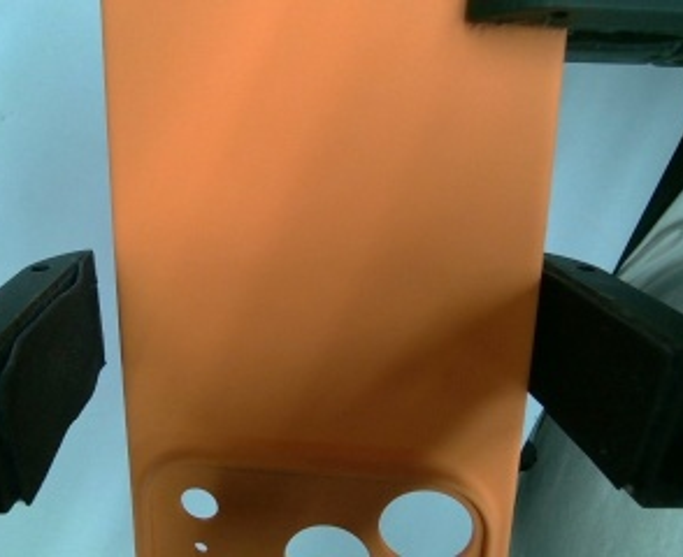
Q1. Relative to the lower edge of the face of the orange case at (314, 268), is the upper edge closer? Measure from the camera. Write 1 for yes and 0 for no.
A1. 1

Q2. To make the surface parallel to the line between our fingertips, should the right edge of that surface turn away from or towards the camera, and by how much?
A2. Turn it 2° away from the camera

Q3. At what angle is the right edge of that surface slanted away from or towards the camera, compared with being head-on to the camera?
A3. 2° away

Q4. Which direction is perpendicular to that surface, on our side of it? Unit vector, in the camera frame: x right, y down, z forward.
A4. x=0.09, y=0.23, z=-0.97

